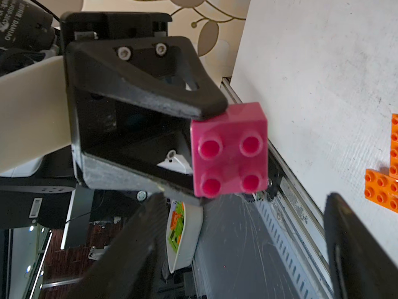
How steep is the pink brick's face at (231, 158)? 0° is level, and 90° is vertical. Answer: 75 degrees
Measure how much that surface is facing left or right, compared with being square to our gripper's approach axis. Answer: 9 degrees right
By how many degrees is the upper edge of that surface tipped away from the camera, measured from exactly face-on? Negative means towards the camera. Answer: -31
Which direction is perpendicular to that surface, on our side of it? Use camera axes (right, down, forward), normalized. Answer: [-0.02, 0.49, -0.87]
